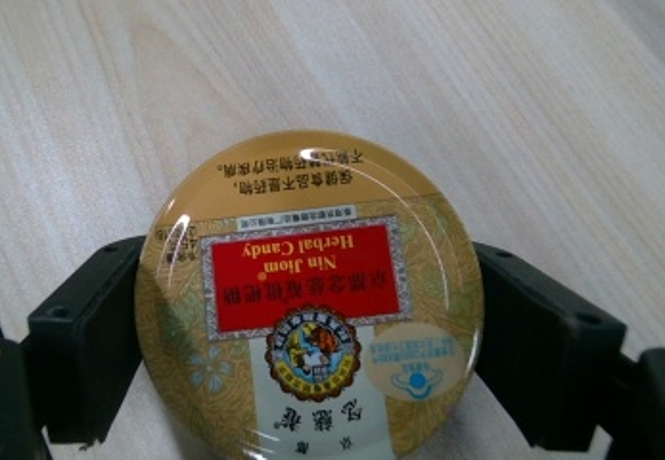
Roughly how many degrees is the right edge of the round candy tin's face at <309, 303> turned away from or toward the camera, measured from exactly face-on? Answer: 4 degrees away from the camera.
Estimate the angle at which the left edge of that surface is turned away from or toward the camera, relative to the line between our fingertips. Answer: 3 degrees away from the camera.
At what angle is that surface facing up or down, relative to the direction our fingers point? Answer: 27 degrees up.
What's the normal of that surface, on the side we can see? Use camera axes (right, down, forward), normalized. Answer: x=0.13, y=-0.16, z=-0.98
